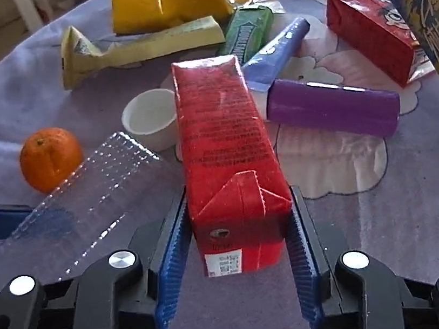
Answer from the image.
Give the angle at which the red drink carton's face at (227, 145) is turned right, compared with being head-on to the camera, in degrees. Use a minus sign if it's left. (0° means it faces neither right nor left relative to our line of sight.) -4
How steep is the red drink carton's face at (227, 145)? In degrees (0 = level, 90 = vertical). 6°.
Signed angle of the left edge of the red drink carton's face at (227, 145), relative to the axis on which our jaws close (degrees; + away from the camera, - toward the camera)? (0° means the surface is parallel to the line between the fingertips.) 3
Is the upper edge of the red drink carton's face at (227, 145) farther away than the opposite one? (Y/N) Y
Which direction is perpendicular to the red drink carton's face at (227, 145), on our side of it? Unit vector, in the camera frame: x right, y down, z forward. [-0.08, -0.59, -0.80]
